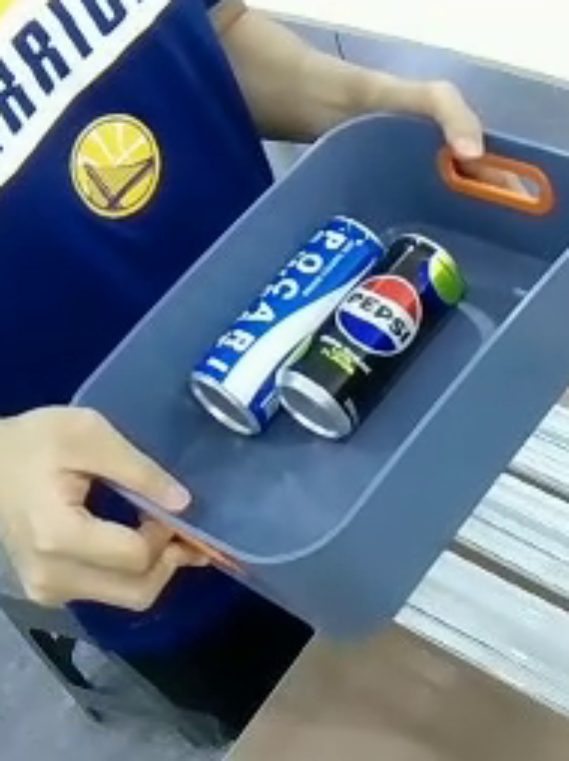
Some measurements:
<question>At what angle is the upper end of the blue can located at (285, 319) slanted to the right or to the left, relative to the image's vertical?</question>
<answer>right by 38 degrees</answer>
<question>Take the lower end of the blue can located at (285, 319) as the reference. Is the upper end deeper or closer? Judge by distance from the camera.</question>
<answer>deeper</answer>
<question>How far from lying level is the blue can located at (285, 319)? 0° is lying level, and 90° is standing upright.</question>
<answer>7 degrees</answer>
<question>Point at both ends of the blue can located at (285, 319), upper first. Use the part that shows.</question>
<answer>(362, 224) and (211, 416)</answer>
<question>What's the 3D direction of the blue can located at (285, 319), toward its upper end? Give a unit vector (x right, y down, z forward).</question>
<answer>[0.59, -0.78, 0.23]</answer>
